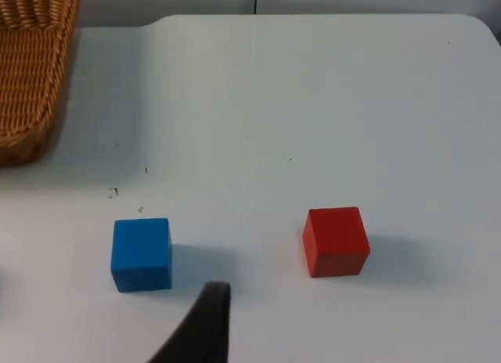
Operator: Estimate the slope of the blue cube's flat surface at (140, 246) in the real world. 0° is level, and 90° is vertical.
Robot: 0°
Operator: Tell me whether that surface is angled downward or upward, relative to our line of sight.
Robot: up
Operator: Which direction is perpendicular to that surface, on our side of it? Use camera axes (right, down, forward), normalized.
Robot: (0.04, -0.61, -0.79)
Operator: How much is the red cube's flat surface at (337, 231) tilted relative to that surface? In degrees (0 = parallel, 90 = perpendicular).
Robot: 0°
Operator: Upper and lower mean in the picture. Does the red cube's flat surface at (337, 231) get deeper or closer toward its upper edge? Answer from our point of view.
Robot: deeper
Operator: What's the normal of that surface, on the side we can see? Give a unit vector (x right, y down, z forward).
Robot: (0.05, -0.60, -0.80)
